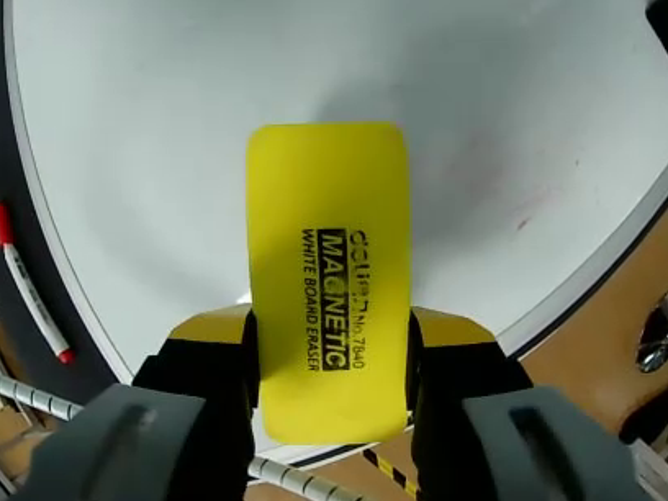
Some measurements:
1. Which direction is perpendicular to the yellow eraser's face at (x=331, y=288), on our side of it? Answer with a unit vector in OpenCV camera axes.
x=0.02, y=0.10, z=-0.99
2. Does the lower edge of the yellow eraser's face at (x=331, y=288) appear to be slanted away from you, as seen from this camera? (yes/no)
yes
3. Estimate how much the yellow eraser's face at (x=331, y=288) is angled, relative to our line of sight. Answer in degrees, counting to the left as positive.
-1
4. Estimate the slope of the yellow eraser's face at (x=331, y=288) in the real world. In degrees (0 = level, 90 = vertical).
7 degrees
